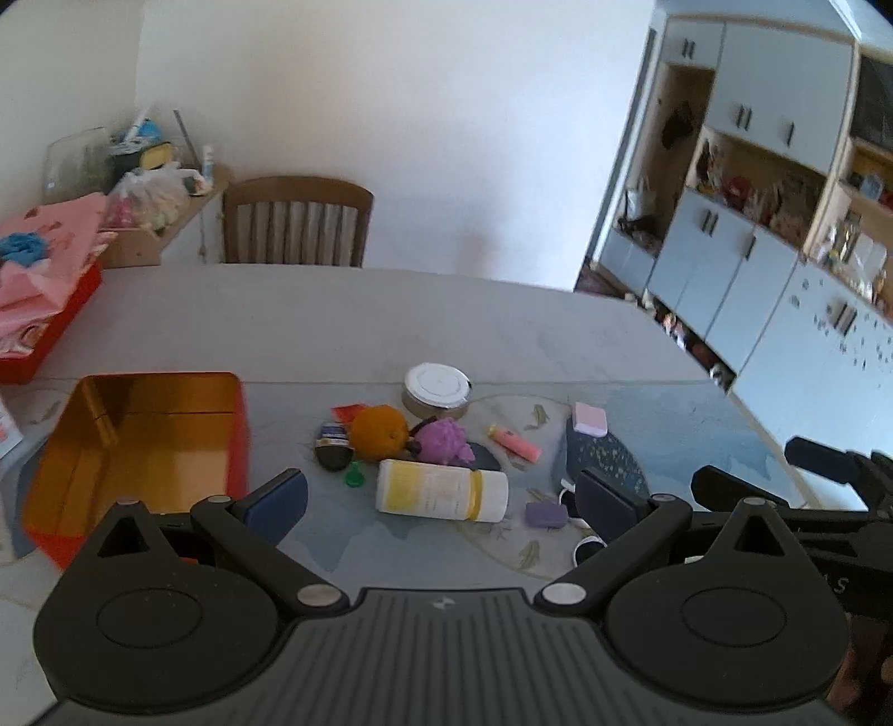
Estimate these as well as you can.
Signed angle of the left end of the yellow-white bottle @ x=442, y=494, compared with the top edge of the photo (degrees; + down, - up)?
-7
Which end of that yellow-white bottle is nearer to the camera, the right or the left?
left
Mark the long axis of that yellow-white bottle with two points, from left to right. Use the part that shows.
x=377, y=485 and x=507, y=501
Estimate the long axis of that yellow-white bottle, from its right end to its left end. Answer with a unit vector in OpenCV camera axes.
x=-0.97, y=-0.17, z=-0.15
